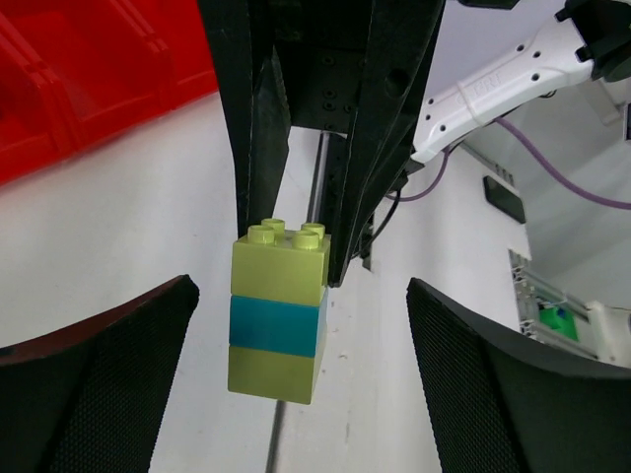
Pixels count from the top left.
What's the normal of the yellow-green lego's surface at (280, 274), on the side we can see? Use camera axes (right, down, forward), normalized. x=-0.19, y=0.18, z=-0.96
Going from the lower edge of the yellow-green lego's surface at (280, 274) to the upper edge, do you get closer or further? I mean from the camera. closer
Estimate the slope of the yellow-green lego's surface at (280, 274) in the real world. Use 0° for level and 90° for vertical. 57°
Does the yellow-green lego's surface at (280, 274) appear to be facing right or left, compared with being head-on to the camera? left
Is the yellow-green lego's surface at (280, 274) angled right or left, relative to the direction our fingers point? left
